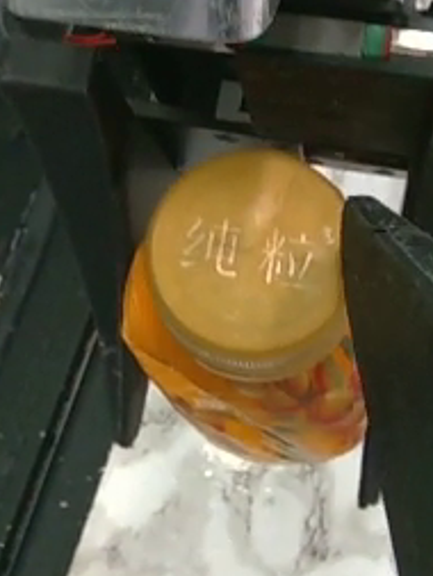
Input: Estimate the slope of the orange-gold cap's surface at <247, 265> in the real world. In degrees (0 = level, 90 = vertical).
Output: 9 degrees
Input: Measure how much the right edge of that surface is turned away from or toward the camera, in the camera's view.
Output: 4 degrees toward the camera
